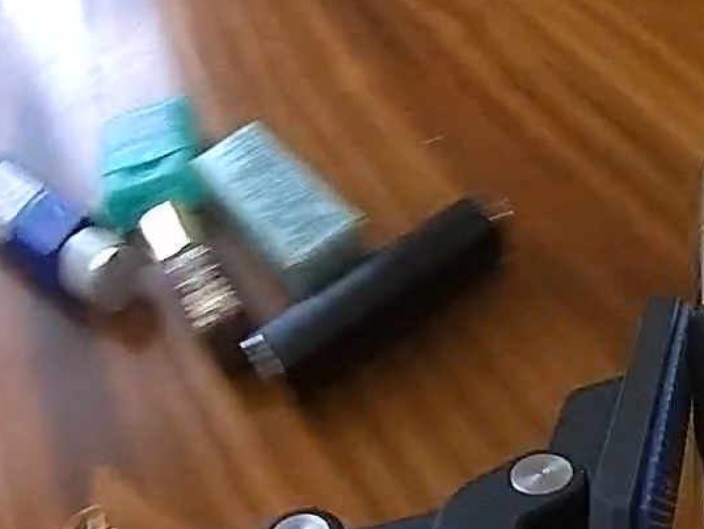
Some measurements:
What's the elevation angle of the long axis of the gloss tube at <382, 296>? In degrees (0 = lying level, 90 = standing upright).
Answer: 3 degrees
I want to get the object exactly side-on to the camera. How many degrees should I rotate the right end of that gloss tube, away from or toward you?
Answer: turn it 10 degrees toward me
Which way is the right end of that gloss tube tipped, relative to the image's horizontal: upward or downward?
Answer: up
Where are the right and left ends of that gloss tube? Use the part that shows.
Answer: <506, 211> and <260, 381>
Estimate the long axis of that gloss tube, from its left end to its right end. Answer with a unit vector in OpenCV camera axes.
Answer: [0.83, -0.54, 0.15]
